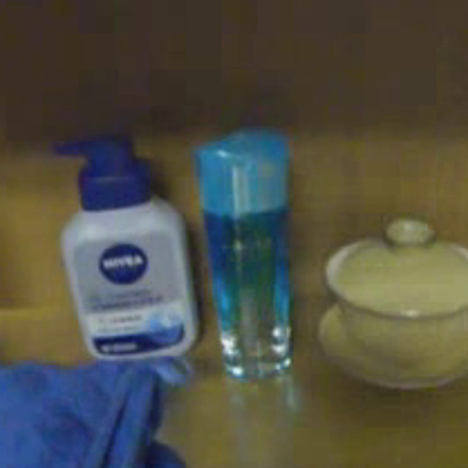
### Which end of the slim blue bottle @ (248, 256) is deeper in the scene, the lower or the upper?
Lower

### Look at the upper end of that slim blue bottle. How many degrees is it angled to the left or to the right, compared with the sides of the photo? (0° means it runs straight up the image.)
Left by 3°

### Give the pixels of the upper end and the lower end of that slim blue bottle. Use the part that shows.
(244, 132) and (256, 380)

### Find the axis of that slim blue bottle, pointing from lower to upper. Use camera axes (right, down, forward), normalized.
x=-0.05, y=-0.84, z=-0.54

